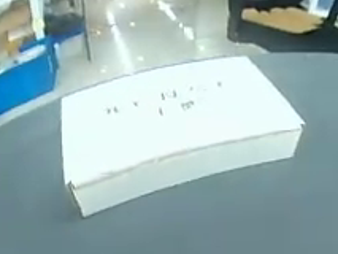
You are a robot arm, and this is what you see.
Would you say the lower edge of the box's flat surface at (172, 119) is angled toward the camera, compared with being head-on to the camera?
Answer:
yes
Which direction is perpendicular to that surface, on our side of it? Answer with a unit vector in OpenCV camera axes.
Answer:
x=-0.08, y=-0.79, z=-0.61
